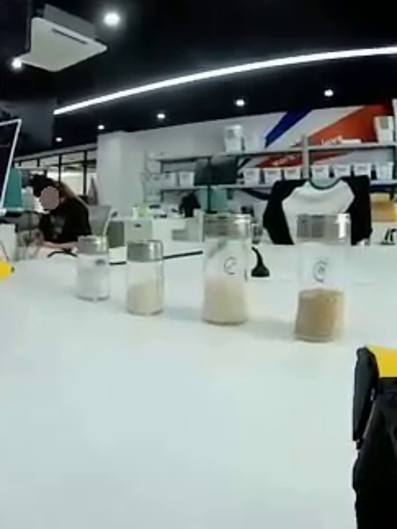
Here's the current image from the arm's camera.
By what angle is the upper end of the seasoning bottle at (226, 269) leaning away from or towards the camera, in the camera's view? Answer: 11° towards the camera.
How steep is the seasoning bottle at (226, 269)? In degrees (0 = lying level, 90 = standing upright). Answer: 88°.
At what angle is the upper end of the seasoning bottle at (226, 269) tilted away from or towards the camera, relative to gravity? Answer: 2° towards the camera.
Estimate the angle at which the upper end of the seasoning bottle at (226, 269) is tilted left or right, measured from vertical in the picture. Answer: 2° right.
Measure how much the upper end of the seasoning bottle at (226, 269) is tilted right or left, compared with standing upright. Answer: 1° right.
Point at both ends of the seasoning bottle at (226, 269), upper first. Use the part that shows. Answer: (227, 214) and (224, 324)
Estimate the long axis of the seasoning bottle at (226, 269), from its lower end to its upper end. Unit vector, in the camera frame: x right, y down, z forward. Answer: [0.01, -0.98, -0.18]
